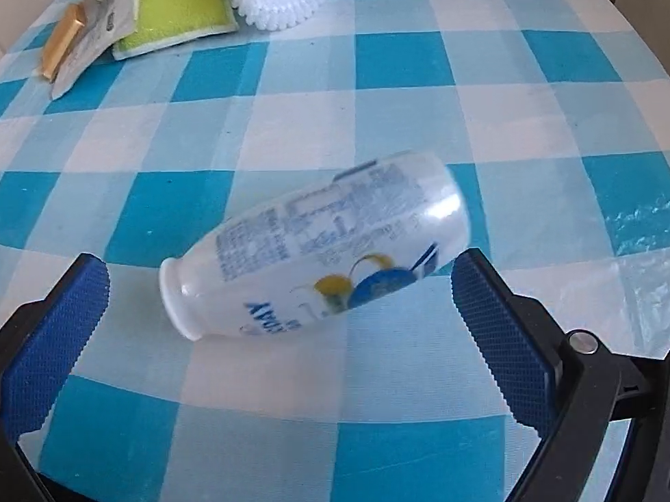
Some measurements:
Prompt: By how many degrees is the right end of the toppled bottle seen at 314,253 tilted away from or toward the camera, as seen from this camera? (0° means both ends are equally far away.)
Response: 7 deg toward

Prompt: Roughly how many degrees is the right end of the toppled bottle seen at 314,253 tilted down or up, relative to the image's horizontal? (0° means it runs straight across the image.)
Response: 25 deg up

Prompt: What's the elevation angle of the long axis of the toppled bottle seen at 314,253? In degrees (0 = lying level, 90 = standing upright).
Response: 10 deg

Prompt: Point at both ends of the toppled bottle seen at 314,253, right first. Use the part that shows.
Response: 456,181 and 167,315

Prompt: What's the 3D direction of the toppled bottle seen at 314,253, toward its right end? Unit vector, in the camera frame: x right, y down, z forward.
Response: (0.90, -0.43, -0.06)

